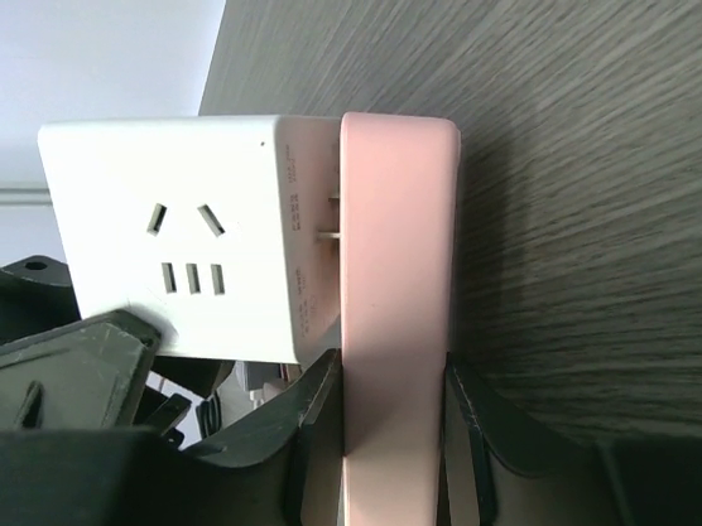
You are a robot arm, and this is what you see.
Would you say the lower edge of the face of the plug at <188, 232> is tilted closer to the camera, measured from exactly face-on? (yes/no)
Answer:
no
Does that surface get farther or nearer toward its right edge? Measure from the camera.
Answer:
nearer
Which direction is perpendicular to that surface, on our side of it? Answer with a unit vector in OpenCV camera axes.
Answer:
(-0.17, 0.39, -0.90)
